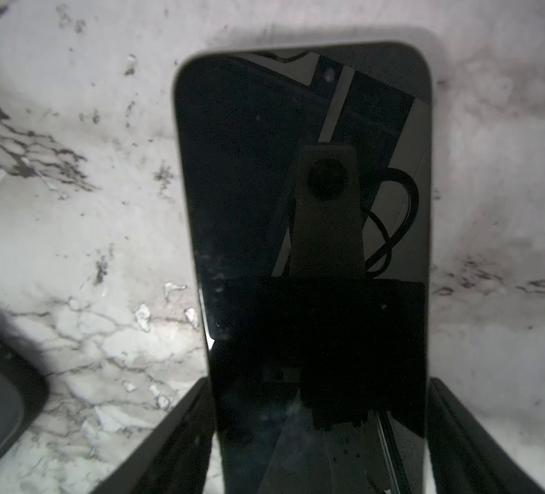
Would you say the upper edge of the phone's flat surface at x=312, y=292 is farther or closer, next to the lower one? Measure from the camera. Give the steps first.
Normal (right, down, forward): x=-0.21, y=0.14, z=-0.97
Result: Closer
